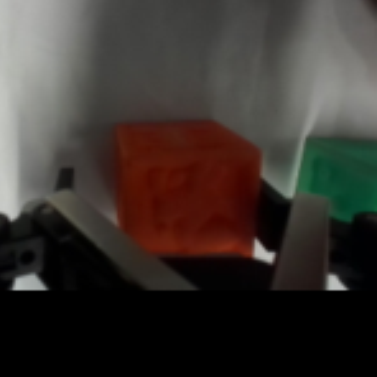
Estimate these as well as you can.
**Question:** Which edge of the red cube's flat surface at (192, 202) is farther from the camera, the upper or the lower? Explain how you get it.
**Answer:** Normal (right, down, forward): x=0.29, y=0.37, z=-0.88
Result: The lower edge

